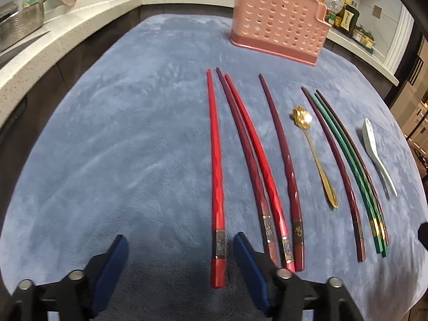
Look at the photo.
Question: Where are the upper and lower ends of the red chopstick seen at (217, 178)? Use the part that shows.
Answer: (208, 69) and (217, 288)

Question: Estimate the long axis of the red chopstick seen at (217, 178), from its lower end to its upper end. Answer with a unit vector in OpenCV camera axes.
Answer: (-0.03, -0.83, 0.55)

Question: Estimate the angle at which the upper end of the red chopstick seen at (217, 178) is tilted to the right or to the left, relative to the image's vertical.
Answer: To the left by 2 degrees.

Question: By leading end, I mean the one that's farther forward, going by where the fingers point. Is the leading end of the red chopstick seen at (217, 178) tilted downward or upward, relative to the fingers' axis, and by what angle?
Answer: Upward by 49 degrees.

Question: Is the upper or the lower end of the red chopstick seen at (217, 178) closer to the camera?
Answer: The lower end.

